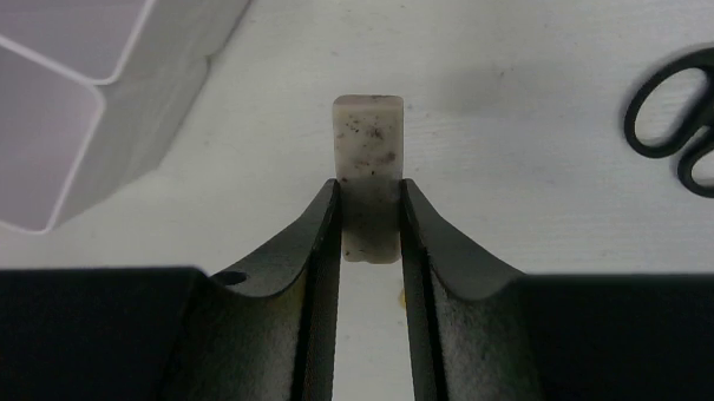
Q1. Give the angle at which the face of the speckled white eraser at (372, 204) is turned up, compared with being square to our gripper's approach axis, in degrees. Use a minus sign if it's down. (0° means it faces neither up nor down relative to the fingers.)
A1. 29

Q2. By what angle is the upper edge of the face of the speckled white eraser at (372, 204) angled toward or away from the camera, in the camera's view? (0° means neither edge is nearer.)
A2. 30° toward

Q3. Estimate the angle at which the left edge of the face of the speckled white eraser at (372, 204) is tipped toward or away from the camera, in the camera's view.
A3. 3° away

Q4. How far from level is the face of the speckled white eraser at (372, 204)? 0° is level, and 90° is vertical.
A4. 14°

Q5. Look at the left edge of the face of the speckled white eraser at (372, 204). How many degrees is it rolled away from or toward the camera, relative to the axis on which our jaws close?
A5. 2° away

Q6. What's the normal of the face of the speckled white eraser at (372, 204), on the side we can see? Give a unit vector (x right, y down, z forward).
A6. x=-0.07, y=0.50, z=-0.86

